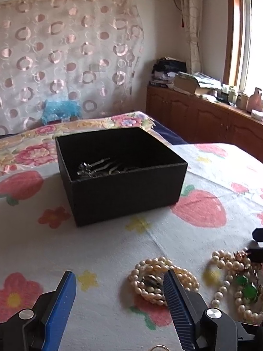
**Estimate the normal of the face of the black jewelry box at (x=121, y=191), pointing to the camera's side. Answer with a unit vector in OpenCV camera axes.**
[0.41, 0.50, -0.77]

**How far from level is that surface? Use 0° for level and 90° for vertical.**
90 degrees.

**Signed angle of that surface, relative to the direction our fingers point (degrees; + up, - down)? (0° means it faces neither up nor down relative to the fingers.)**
-30

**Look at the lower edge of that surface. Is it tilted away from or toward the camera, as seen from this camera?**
Away.

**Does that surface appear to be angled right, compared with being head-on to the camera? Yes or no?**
Yes.

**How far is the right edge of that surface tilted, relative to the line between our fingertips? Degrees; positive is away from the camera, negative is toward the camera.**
21

